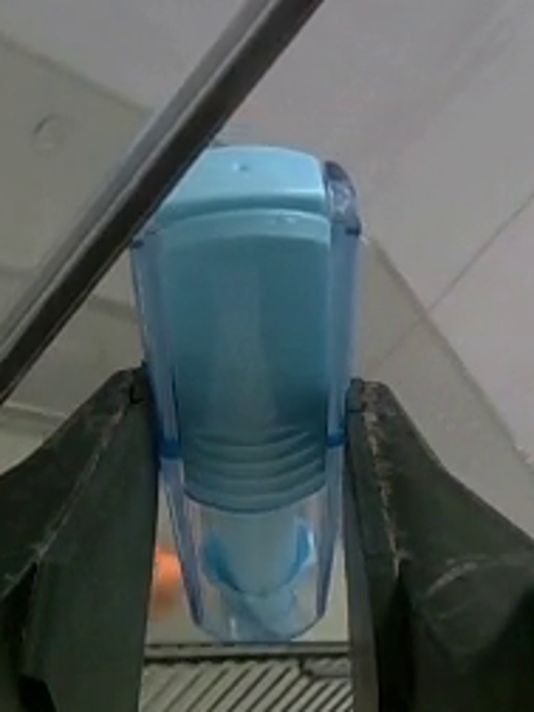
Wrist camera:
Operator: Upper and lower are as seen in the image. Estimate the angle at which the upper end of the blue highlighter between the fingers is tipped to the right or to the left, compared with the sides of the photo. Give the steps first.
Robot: Ends: upper <249, 147>; lower <258, 643>
Result: left by 1°
